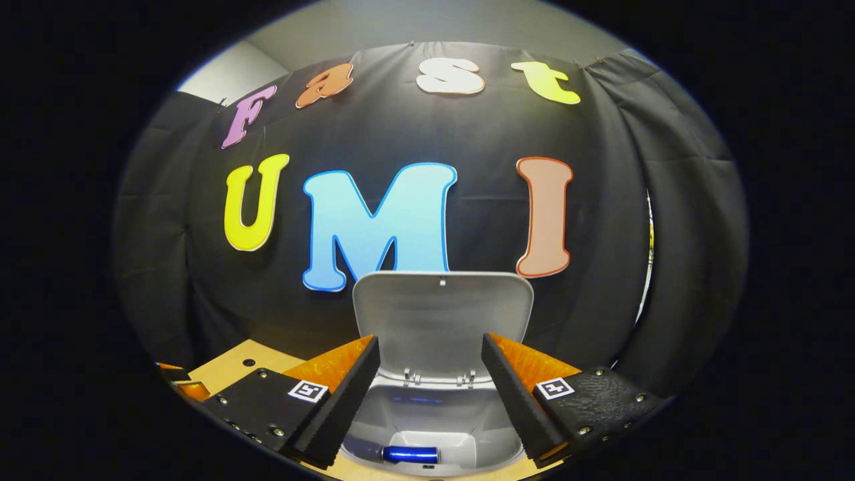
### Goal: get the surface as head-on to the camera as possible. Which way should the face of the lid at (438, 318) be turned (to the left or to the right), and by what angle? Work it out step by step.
Normal (right, down, forward): [-0.09, 0.18, -0.98]
Result: turn it 3 degrees to the right

